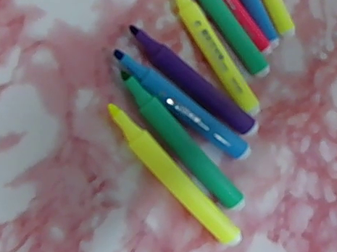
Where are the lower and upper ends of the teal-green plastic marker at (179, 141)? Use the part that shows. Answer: (240, 207) and (121, 73)
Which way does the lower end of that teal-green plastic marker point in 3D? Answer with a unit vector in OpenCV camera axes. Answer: [0.65, 0.74, 0.18]
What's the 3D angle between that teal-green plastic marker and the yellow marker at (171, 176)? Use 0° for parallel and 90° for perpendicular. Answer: 0°
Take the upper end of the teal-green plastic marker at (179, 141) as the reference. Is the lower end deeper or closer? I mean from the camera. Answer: deeper
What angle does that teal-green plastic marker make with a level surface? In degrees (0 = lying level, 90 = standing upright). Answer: 2°
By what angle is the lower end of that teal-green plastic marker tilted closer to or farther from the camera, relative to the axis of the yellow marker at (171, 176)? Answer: 0°
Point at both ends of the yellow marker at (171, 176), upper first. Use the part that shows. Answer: (108, 105) and (237, 243)
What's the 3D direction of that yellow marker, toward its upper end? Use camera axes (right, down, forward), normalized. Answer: [-0.65, -0.74, -0.18]
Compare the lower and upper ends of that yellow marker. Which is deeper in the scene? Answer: lower
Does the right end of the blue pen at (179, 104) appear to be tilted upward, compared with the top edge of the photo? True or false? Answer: false
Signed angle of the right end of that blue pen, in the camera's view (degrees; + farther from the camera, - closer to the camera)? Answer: 21
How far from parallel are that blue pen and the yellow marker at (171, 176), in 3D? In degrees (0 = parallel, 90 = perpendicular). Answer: 16°
